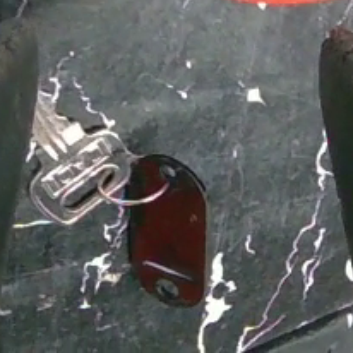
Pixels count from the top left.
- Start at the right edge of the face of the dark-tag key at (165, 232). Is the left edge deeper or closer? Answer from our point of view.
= deeper
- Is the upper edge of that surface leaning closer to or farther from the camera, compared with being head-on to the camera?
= closer to the camera
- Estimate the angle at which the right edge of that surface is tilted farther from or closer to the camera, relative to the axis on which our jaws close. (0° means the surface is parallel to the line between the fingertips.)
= closer to the camera by 25 degrees
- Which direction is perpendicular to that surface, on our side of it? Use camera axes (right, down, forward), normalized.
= (-0.43, 0.56, -0.71)
